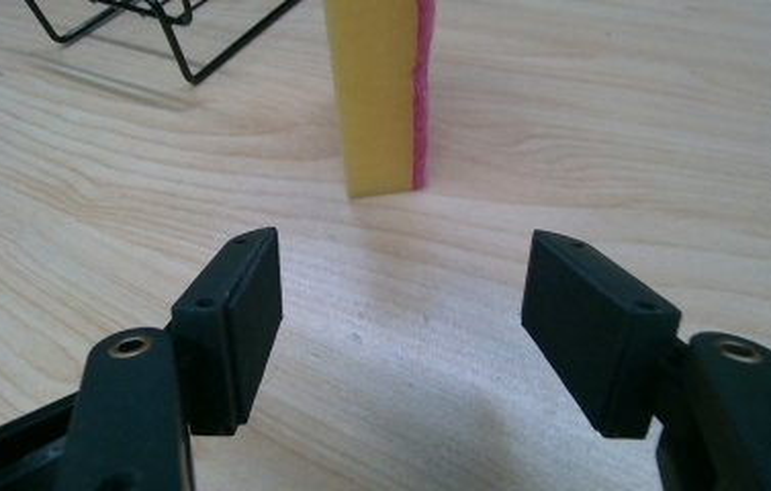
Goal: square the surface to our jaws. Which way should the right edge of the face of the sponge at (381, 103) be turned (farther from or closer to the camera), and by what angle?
Turn it closer to the camera by 4°
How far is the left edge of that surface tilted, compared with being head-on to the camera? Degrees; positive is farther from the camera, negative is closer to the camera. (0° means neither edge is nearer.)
-6
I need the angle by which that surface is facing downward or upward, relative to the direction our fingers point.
Down by 36°
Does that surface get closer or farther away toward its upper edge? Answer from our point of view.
Closer
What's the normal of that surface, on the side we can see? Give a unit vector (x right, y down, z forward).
x=0.09, y=0.81, z=-0.58
